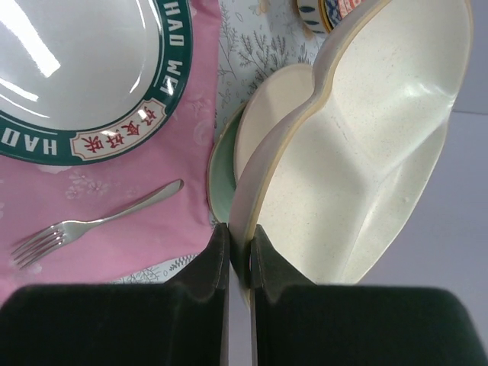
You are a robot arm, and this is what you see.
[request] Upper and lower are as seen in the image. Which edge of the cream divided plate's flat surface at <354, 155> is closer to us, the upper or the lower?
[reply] Upper
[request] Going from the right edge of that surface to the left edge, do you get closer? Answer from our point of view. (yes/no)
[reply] Yes
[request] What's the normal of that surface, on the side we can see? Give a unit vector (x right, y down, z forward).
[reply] [0.46, 0.34, -0.82]
